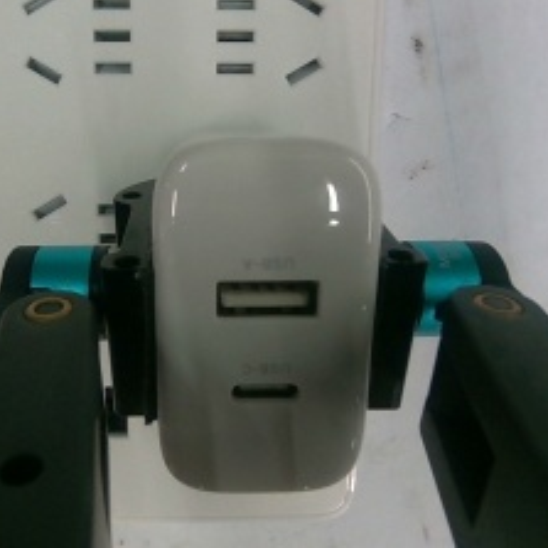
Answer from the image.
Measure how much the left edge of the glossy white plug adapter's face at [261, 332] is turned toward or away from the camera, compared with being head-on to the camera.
6° toward.
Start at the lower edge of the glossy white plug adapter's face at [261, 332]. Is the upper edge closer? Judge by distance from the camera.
Yes.
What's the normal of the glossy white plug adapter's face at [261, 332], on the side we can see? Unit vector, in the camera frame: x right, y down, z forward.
[0.12, 0.24, -0.96]
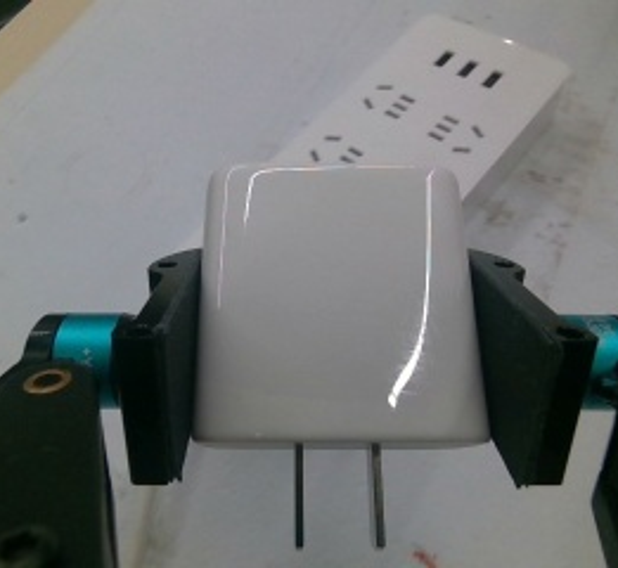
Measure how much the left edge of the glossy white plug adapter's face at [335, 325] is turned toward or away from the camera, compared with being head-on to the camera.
0°.
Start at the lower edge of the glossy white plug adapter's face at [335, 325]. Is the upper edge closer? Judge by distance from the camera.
No.
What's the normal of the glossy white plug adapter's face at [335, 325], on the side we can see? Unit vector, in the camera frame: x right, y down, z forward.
[-0.06, -0.26, -0.96]
